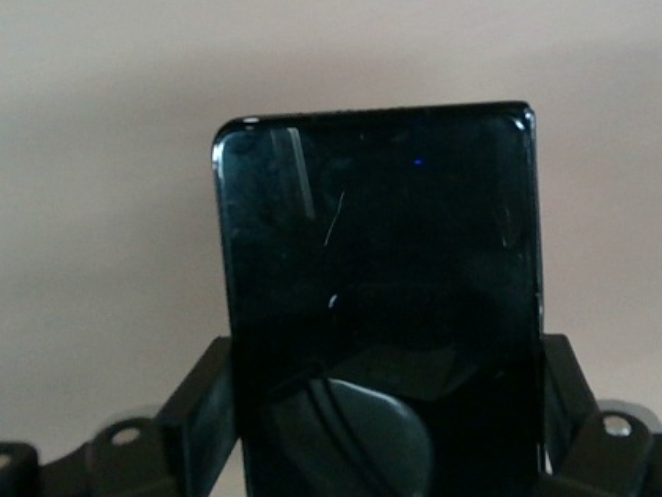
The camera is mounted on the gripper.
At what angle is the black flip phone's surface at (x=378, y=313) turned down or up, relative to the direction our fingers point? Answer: down by 1 degree
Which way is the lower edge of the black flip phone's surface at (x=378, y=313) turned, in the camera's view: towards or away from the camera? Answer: away
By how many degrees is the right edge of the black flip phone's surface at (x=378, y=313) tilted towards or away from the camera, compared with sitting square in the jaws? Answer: 0 degrees
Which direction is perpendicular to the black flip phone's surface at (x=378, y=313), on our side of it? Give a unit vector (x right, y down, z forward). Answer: x=-0.16, y=0.30, z=-0.94
